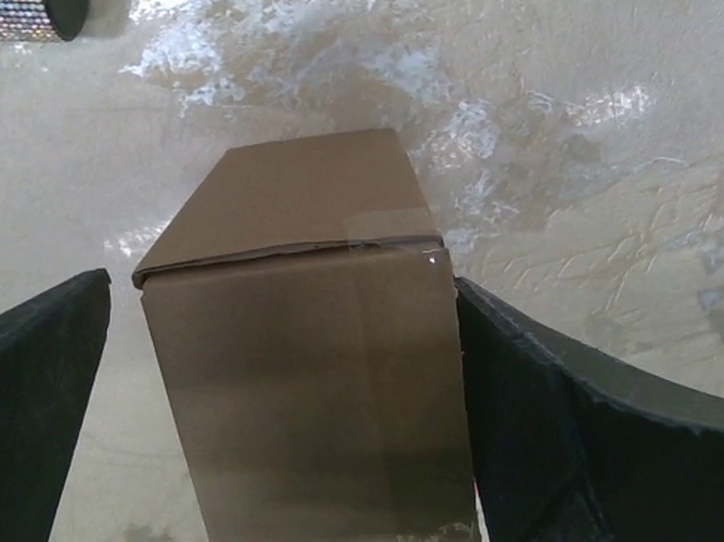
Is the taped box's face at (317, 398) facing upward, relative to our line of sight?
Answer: No.
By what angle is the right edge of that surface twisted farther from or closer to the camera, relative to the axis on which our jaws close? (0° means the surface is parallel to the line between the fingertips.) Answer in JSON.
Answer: {"direction": "closer", "degrees": 2}
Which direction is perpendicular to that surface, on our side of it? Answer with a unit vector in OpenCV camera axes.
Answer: x=0.07, y=0.39, z=-0.92
